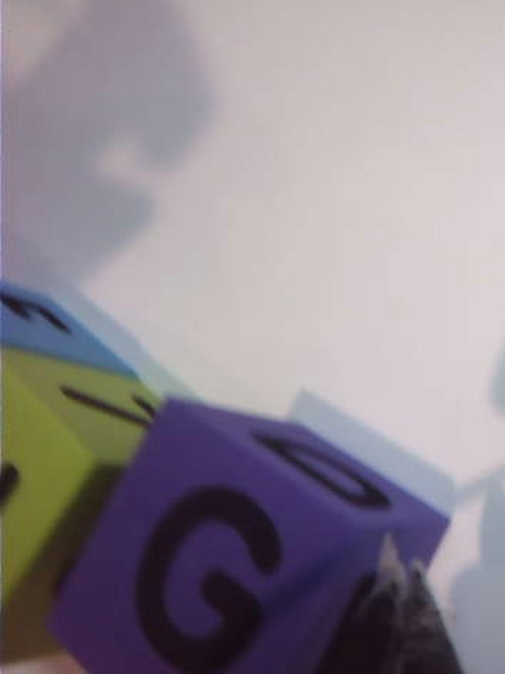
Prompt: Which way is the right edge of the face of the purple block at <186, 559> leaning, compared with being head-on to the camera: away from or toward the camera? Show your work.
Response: Normal (right, down, forward): [-0.56, -0.23, -0.79]
Result: toward the camera

